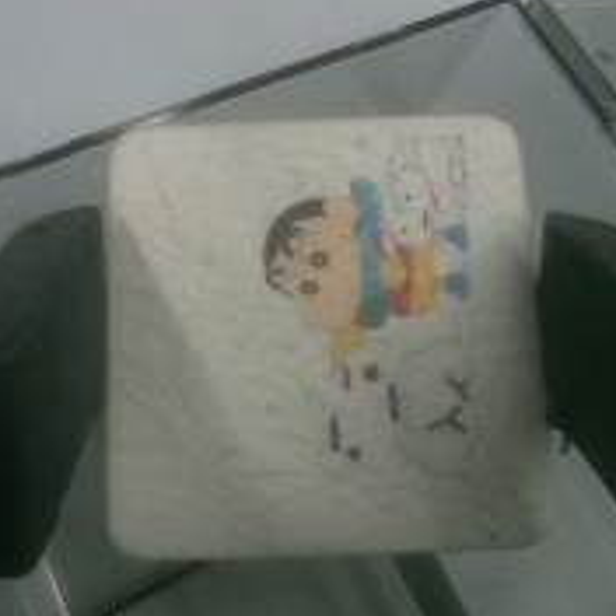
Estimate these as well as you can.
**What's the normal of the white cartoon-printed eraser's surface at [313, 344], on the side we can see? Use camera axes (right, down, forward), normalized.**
[0.07, -0.02, -1.00]

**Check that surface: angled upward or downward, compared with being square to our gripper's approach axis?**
Up

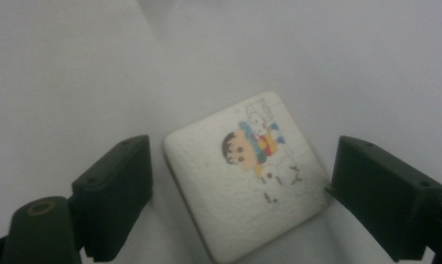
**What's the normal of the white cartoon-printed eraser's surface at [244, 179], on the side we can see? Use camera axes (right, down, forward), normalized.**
[0.05, -0.24, -0.97]

